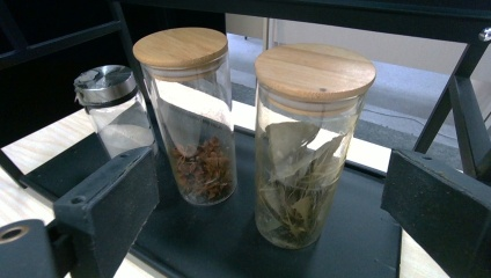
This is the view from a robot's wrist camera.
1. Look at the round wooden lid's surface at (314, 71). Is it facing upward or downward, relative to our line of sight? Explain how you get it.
Normal (right, down, forward): (-0.02, -0.76, -0.65)
Result: Up
